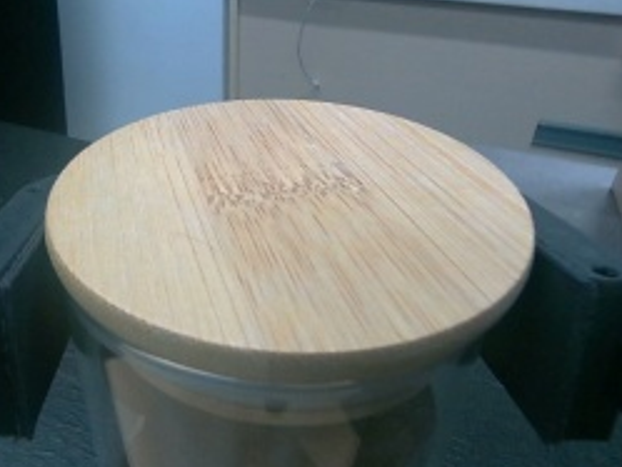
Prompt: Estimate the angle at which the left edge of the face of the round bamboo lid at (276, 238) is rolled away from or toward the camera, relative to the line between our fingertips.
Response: 0 degrees

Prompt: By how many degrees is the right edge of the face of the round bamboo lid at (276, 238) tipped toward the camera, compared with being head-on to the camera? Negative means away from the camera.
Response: -7

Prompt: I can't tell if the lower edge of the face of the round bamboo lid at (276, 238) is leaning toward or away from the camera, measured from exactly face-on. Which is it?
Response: Toward

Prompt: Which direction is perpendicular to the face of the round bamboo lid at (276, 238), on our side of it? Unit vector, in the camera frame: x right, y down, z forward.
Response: x=0.11, y=-0.80, z=-0.60

